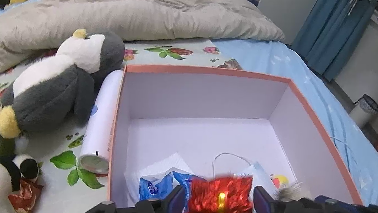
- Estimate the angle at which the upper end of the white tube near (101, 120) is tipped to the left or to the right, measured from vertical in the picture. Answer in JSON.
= {"direction": "right", "degrees": 13}
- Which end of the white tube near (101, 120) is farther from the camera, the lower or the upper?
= Upper.
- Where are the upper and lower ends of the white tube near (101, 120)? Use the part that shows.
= (116, 68) and (92, 172)
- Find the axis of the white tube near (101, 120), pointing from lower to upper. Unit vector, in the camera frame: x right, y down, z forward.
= x=-0.07, y=-0.71, z=0.70
